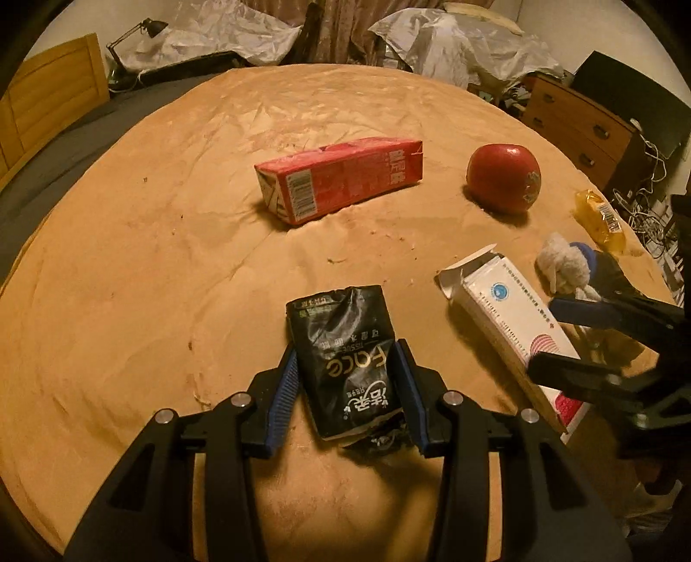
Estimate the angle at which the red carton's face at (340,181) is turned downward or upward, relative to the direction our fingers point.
down by 16°
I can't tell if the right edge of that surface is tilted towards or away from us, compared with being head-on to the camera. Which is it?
away
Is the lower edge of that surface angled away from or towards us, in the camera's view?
away
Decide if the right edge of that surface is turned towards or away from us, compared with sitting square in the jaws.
away
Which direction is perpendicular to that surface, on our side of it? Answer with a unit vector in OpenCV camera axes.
x=0.55, y=0.43, z=-0.71
